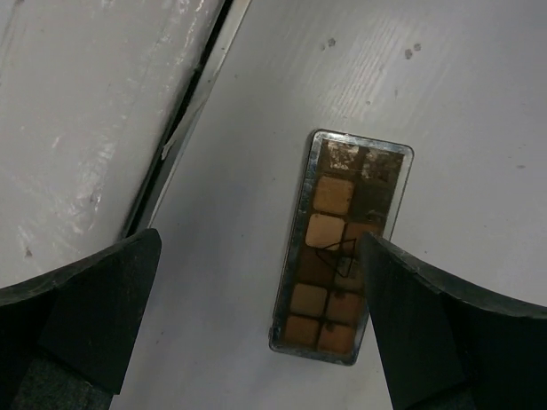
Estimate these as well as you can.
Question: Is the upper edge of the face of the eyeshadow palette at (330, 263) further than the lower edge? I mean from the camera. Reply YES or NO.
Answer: NO

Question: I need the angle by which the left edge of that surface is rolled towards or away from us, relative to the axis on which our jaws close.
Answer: away by 3°

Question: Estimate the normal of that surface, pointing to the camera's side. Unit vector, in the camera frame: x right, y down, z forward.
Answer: x=-0.05, y=0.24, z=-0.97

